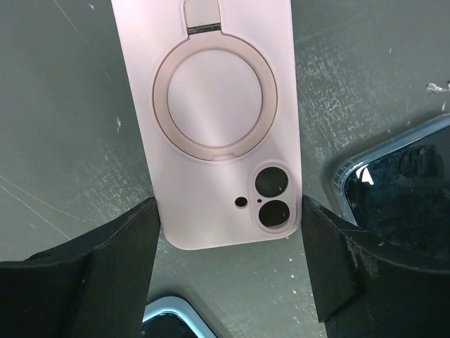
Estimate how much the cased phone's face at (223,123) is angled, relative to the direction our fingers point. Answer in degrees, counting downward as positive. -35
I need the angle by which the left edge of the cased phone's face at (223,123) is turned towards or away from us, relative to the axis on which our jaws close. towards us by 3 degrees
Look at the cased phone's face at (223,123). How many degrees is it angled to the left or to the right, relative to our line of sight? to the right by 1 degree
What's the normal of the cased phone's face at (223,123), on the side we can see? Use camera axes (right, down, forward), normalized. x=0.02, y=0.26, z=-0.97
